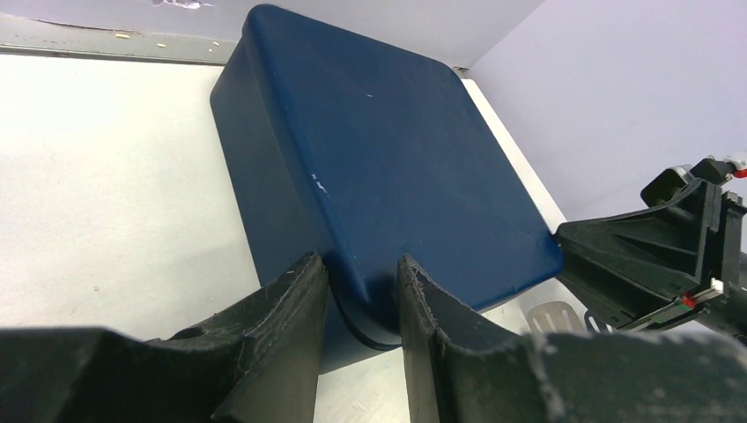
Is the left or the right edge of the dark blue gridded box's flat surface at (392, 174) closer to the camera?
the left edge

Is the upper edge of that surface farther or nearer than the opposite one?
farther

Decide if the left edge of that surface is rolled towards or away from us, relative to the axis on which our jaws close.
towards us

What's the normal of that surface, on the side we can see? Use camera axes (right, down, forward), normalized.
x=0.56, y=-0.50, z=-0.66

